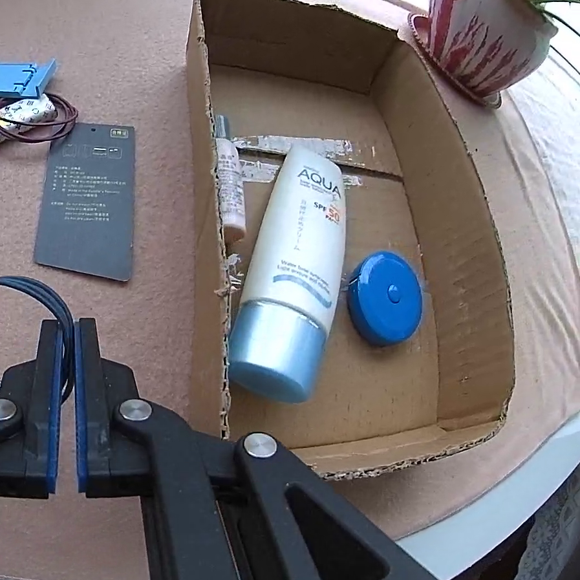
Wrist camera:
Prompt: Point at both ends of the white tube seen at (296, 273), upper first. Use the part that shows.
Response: (312, 147) and (264, 396)

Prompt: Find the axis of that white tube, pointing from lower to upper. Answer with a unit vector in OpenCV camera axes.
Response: x=0.17, y=-0.82, z=0.55

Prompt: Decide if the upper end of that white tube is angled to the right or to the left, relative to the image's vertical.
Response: right

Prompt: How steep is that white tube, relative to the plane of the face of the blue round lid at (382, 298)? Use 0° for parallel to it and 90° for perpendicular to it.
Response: 9°

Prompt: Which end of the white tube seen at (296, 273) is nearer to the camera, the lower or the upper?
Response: lower

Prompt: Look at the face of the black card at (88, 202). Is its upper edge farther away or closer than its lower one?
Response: farther away

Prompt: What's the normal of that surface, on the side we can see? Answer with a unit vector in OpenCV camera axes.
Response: x=0.40, y=-0.31, z=-0.86

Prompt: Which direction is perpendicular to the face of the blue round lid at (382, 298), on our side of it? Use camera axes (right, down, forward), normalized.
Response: x=0.39, y=-0.31, z=-0.87

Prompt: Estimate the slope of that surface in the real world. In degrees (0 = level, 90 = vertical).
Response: 2°

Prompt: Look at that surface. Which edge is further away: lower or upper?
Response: upper

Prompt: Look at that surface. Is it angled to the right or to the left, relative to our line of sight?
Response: right

